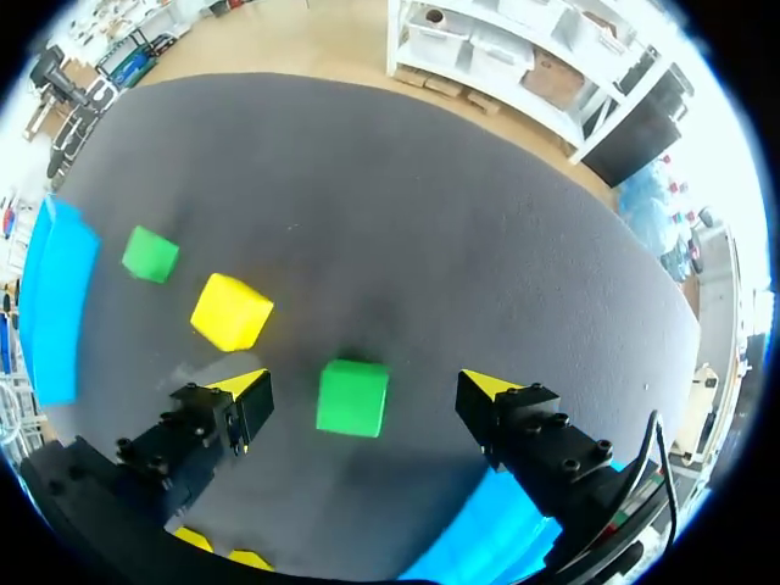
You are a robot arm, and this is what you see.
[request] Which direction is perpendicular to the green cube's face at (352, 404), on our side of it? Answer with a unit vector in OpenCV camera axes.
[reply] x=0.07, y=-0.12, z=-0.99
